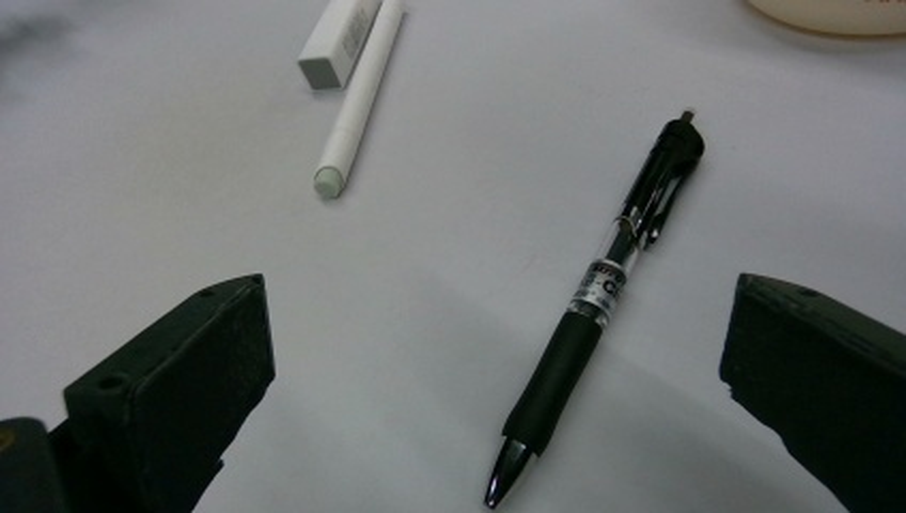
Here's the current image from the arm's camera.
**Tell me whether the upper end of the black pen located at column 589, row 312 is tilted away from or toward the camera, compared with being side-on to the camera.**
away

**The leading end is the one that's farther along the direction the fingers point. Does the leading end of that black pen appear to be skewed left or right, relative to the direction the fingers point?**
right

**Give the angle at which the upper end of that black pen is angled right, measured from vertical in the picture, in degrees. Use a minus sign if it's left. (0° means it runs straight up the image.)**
28

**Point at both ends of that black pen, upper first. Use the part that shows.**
column 693, row 113 and column 486, row 504

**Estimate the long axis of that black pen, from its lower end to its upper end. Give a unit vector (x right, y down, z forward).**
x=0.54, y=-0.74, z=0.41

